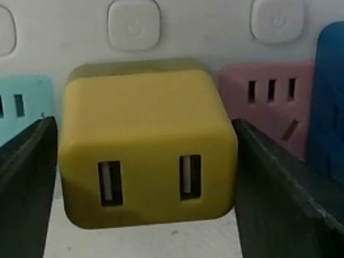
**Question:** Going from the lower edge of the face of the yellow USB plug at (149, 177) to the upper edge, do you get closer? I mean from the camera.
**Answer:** yes

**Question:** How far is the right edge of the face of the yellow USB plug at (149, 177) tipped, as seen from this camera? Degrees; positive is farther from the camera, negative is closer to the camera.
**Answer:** 6

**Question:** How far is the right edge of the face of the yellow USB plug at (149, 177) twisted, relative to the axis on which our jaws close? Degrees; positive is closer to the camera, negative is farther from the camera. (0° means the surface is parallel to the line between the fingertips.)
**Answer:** -5

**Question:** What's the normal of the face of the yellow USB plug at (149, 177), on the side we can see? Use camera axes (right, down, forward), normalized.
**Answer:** [0.13, 0.45, -0.88]

